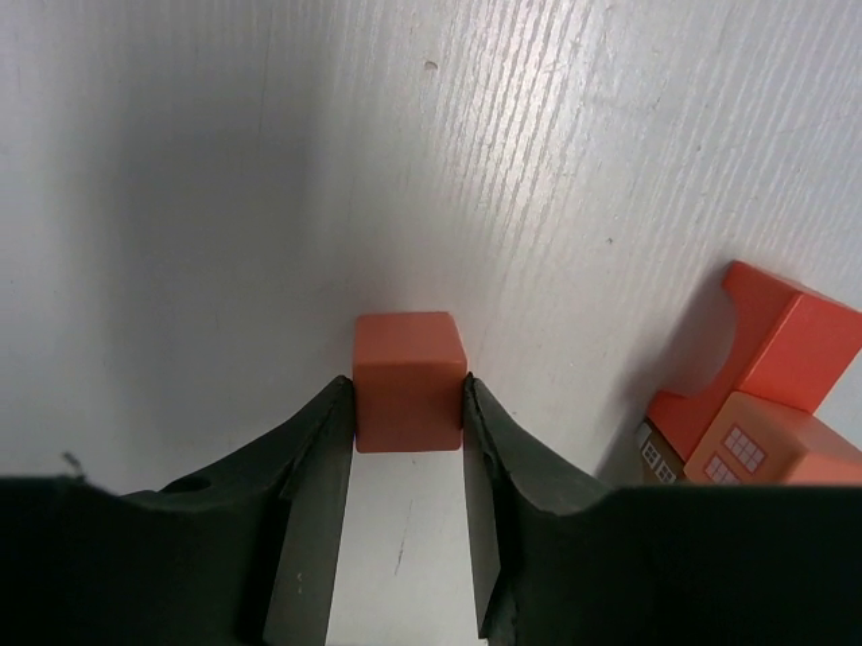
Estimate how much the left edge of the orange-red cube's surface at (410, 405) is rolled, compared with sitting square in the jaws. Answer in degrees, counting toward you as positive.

7

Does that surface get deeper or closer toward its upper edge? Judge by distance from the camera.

closer

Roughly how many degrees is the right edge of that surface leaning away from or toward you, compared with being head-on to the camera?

away from me by 6 degrees

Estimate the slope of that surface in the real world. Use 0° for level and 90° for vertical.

4 degrees

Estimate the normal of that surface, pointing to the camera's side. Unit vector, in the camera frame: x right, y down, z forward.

[0.12, 0.45, -0.88]

